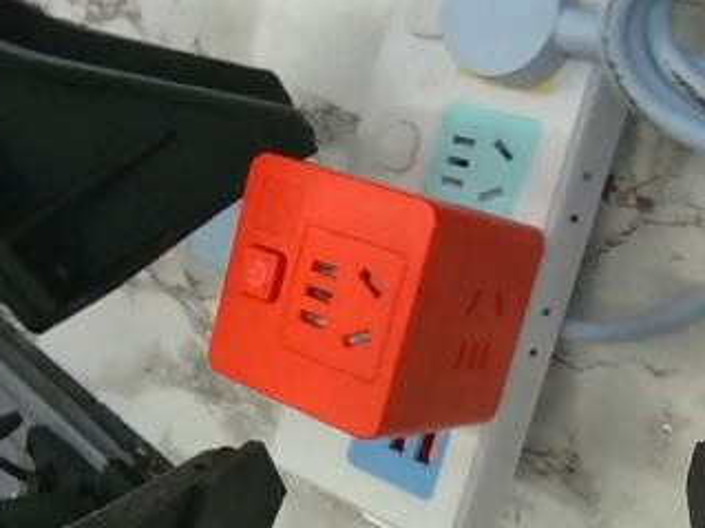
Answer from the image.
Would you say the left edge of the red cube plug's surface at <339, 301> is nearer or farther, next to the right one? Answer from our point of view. Farther
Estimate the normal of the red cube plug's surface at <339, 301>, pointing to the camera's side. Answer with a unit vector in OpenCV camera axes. [-0.59, -0.09, -0.80]
